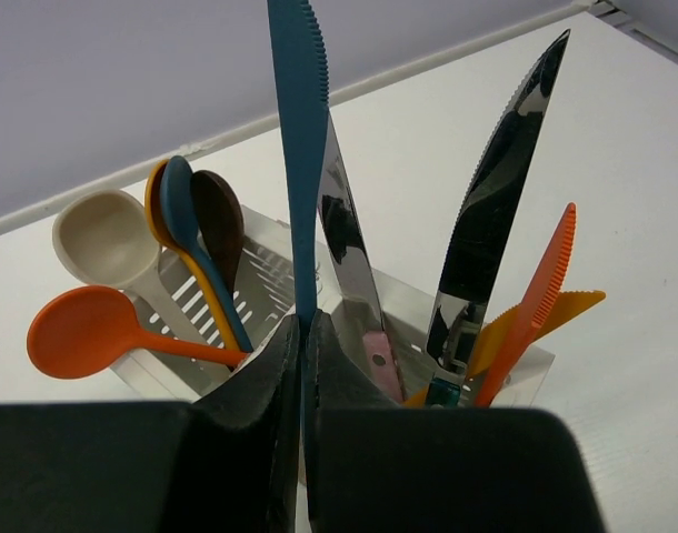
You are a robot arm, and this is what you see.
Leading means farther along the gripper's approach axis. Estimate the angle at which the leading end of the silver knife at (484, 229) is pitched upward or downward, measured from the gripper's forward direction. upward by 70°
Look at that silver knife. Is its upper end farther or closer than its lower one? closer
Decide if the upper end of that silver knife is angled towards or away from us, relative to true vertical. away from us
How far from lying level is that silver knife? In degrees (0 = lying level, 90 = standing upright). 60°
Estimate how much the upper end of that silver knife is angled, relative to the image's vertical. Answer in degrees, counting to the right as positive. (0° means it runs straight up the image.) 18
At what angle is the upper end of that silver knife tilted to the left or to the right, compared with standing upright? to the right by 11°
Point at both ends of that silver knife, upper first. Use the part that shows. (548, 28) and (428, 404)
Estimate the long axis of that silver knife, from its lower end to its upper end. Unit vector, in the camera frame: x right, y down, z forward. [0.12, -0.86, -0.49]
